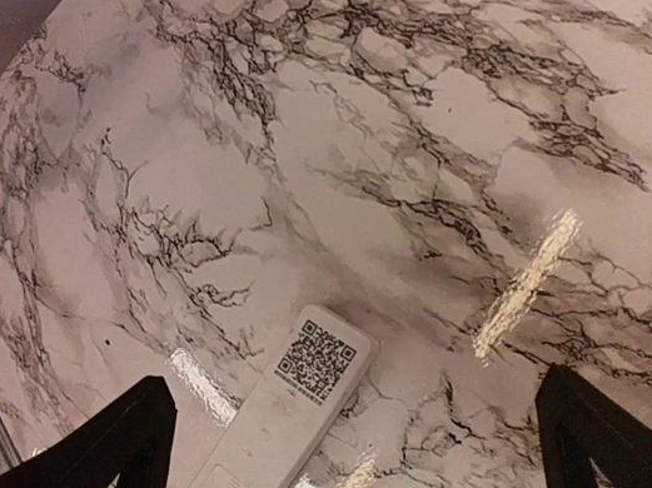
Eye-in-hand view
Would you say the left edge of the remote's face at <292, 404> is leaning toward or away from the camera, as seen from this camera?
Away.

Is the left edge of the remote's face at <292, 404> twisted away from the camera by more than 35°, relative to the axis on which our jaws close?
Nope.

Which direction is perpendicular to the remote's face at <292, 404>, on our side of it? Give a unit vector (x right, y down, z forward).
[-0.29, -0.23, -0.93]

